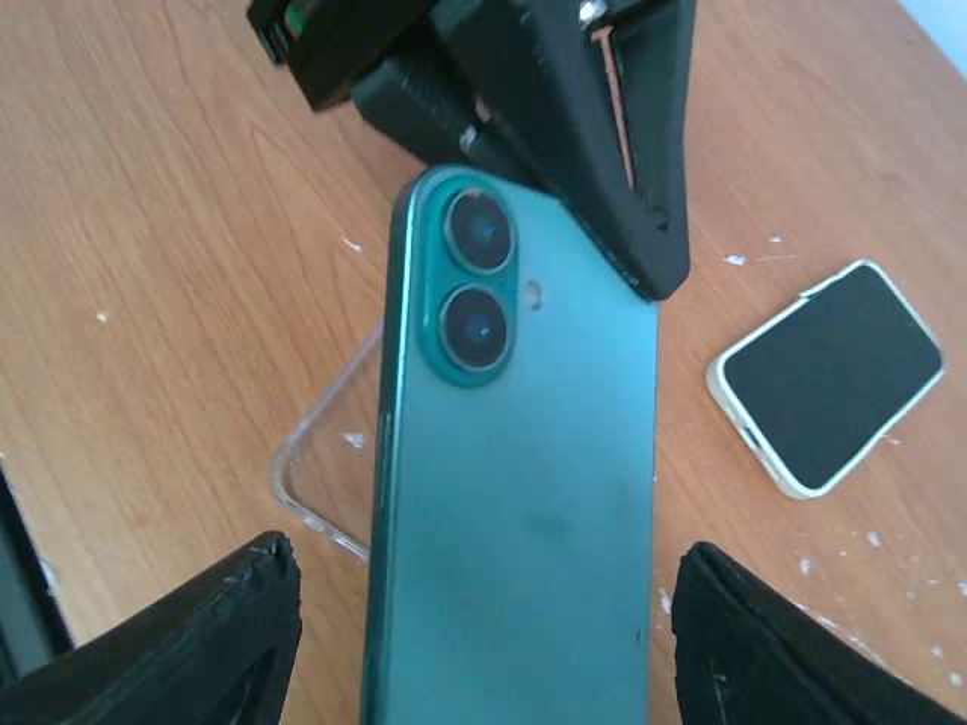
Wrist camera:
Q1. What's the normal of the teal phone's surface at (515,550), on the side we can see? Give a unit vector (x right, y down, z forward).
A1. [0.55, -0.11, -0.83]

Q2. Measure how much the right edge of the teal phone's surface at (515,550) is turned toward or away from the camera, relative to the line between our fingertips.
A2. 35° away

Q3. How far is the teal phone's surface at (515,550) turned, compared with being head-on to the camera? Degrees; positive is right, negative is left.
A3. 37

